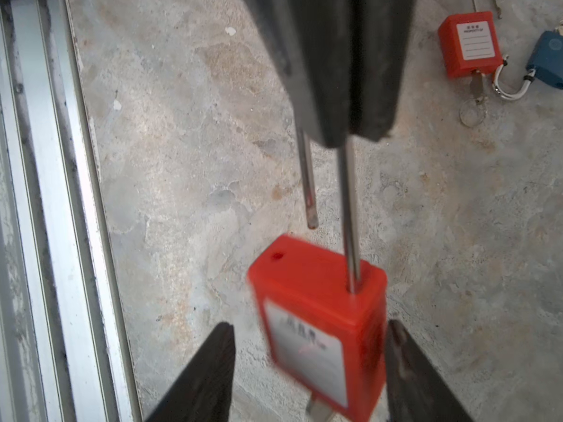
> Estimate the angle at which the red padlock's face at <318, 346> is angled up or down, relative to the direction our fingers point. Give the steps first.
Normal (right, down, forward): (-0.54, 0.50, -0.67)
Fingers: (0.04, -0.58, 0.81)
Result: 0°
